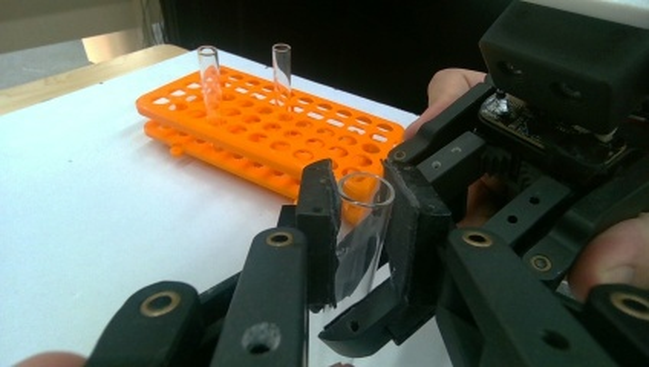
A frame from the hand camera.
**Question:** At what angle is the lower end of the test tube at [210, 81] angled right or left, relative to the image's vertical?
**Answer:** 5 degrees right.

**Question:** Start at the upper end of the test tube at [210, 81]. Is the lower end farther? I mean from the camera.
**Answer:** Yes.

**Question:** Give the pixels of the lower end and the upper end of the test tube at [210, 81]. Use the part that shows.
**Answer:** [213, 115] and [208, 46]

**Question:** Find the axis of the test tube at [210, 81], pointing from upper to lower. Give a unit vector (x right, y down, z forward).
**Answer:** (-0.19, 0.62, 0.76)

